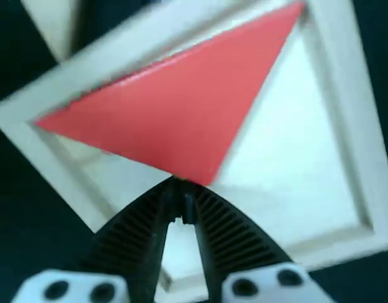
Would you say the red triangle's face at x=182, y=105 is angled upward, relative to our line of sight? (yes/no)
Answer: no
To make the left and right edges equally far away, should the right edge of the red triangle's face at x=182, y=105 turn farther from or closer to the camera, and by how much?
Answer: turn it 2 degrees farther from the camera
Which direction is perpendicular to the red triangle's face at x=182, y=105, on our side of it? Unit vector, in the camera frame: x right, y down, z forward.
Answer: (0.00, 0.48, -0.88)
